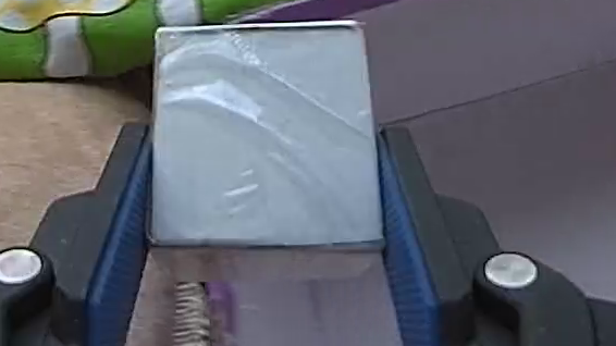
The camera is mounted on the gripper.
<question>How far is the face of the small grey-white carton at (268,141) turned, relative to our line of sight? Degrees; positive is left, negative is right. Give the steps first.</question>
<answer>Normal (right, down, forward): [0.06, -0.33, -0.94]
Result: -1</answer>
